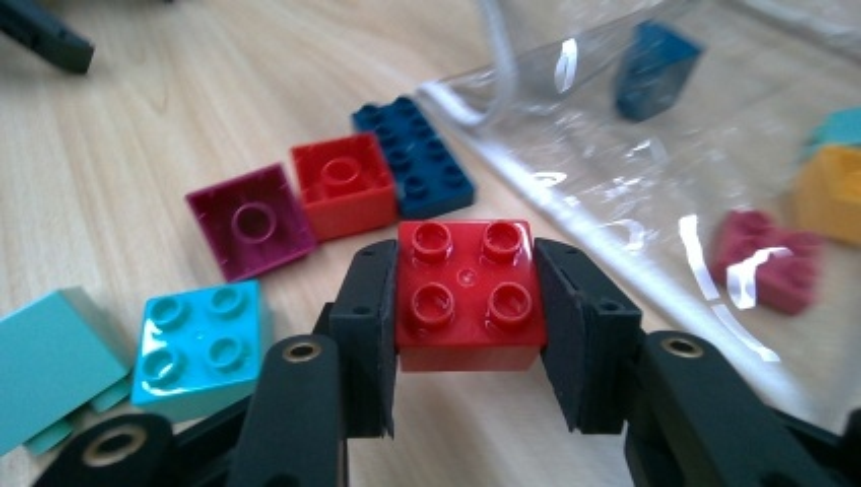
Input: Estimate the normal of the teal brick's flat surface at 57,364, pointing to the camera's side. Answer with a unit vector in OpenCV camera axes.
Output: [0.48, -0.07, -0.88]
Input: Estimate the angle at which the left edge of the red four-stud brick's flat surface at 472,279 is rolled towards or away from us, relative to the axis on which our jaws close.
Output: 0°
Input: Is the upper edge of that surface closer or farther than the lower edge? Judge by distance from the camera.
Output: farther
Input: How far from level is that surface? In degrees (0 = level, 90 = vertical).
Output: 3°
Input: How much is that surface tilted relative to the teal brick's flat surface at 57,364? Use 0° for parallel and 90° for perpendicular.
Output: 40°
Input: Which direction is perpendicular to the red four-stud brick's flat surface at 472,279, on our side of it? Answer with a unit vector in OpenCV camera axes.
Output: [0.01, -0.57, -0.82]
